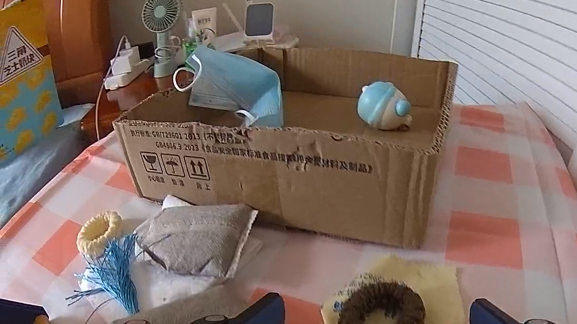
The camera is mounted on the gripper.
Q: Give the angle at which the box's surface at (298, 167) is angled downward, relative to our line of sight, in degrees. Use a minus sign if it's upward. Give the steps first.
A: Normal (right, down, forward): x=-0.39, y=0.50, z=-0.77
Result: 33
